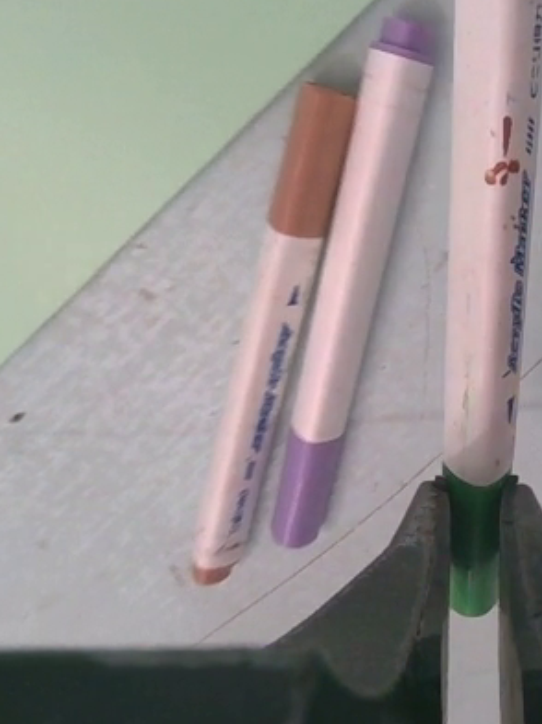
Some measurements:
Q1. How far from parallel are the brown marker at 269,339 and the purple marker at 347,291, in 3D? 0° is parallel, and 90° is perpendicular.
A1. 3°.

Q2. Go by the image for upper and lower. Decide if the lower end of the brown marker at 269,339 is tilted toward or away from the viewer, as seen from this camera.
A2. Away.

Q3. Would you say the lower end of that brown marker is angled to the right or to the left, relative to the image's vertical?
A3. Left.

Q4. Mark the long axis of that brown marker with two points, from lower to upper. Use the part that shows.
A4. 210,585 and 331,90

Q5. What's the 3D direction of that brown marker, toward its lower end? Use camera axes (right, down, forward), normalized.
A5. x=-0.22, y=0.90, z=0.37

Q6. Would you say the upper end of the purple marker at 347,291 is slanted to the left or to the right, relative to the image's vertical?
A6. Right.

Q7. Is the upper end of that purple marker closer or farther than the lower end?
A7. Closer.

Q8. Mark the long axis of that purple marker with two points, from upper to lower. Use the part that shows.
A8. 405,18 and 294,547

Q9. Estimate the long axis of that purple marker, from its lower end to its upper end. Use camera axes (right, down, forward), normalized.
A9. x=0.16, y=-0.91, z=-0.37

